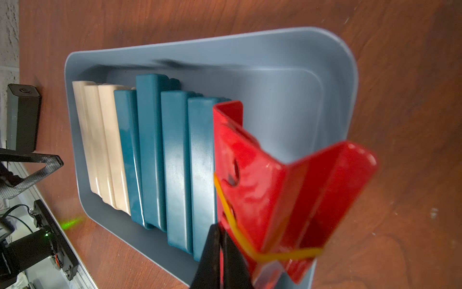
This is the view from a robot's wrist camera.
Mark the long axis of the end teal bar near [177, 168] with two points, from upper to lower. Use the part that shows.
[175, 90] and [180, 255]
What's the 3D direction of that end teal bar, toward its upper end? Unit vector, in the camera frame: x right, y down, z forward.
(0.04, -0.98, -0.21)
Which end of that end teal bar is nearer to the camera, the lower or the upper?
Upper
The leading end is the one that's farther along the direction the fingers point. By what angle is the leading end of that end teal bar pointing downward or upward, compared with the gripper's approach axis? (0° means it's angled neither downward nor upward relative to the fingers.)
Up by 75°
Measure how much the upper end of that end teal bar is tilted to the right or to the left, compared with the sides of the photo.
Left by 2°
